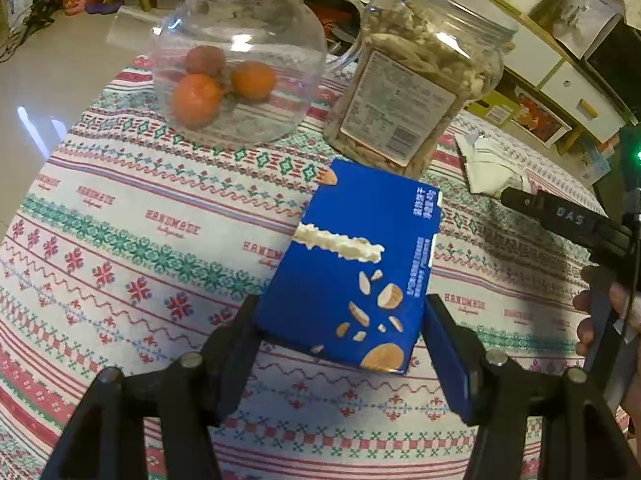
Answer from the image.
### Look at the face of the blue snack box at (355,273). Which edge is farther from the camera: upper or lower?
upper

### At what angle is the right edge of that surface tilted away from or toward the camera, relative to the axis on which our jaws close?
2° away

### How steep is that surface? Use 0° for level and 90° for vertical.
14°

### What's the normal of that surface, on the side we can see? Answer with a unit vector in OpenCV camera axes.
(-0.01, -0.48, -0.88)

